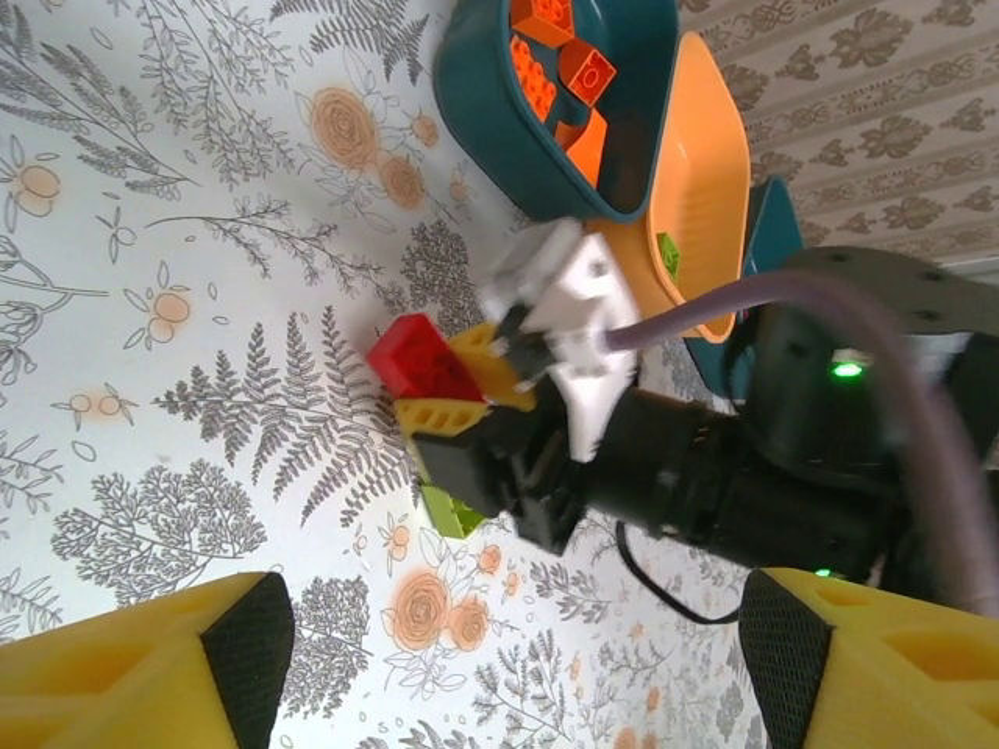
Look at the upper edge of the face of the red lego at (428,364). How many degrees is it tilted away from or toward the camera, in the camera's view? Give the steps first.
Normal (right, down, forward): (0.69, -0.05, -0.73)
Result: Away by 4 degrees.
